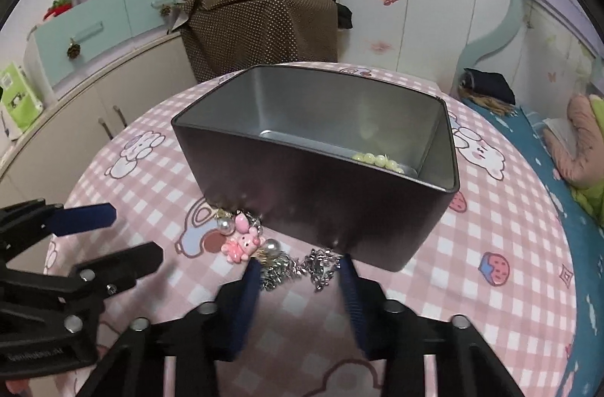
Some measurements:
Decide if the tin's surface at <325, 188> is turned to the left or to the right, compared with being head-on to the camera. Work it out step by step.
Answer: Normal (right, down, forward): (-0.40, 0.70, -0.59)
Result: To the left
